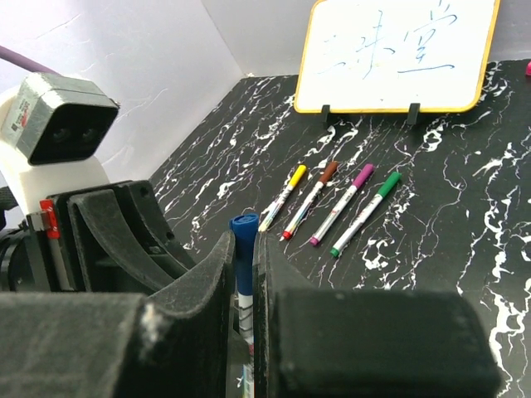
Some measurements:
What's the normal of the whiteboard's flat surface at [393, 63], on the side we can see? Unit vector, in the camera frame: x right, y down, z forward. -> (-0.64, -0.12, -0.76)
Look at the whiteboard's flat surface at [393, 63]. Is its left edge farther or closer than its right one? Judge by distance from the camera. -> Farther.
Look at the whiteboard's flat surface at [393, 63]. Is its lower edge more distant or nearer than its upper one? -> Nearer.
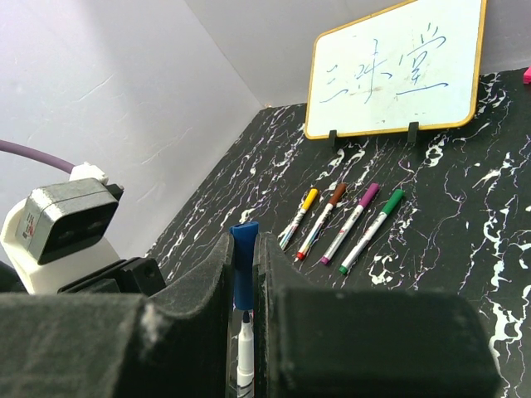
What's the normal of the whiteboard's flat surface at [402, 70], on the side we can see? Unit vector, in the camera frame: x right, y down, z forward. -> (-0.73, -0.12, -0.67)
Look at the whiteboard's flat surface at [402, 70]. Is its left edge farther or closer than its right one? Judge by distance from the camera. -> Farther.
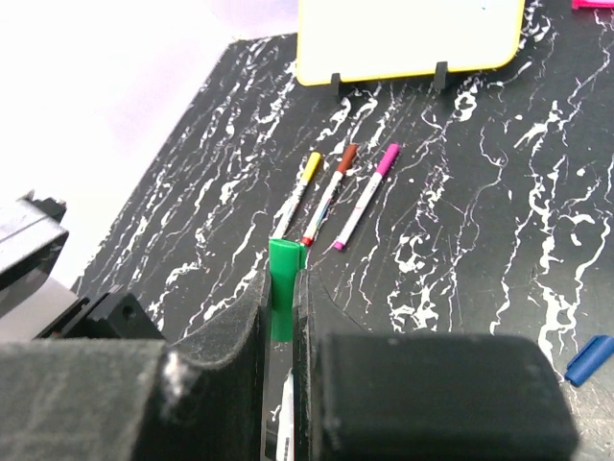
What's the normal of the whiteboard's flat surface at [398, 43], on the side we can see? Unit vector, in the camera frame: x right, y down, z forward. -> (-0.60, 0.04, -0.80)
